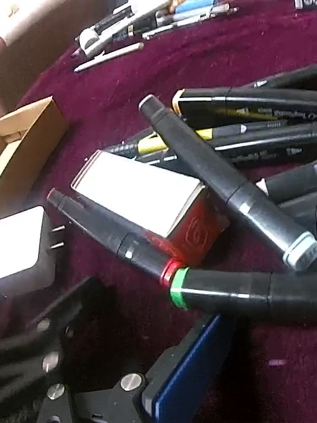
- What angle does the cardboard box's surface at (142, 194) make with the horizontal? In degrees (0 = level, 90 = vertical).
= 2 deg
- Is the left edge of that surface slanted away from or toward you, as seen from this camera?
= away
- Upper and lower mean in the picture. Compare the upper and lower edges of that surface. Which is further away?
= upper
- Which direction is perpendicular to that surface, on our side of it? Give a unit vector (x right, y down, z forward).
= (-0.54, -0.51, -0.67)
